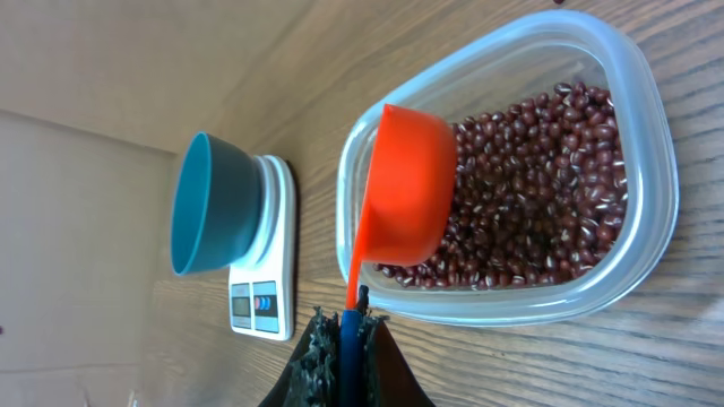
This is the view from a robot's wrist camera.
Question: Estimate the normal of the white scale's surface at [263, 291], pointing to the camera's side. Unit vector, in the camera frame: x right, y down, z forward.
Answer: x=-0.77, y=-0.05, z=-0.63

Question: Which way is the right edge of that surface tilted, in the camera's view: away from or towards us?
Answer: towards

